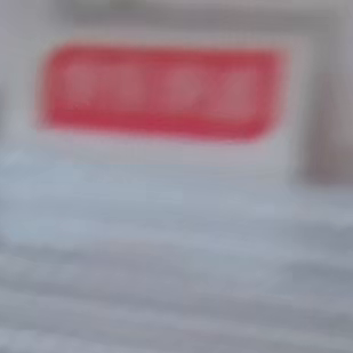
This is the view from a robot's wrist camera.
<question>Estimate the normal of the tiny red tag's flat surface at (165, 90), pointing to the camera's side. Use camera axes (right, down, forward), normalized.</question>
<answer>(-0.41, -0.22, -0.88)</answer>
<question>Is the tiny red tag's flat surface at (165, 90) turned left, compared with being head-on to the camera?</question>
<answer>Yep</answer>
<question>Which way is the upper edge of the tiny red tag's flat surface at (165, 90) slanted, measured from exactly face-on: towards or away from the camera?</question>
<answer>Away</answer>
